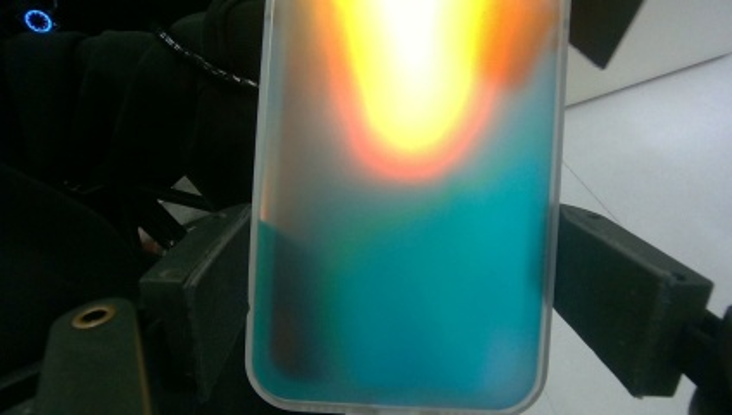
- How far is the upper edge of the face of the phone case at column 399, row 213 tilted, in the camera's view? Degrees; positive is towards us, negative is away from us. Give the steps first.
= Normal (right, down, forward): [-0.04, -0.03, -1.00]
Result: -1
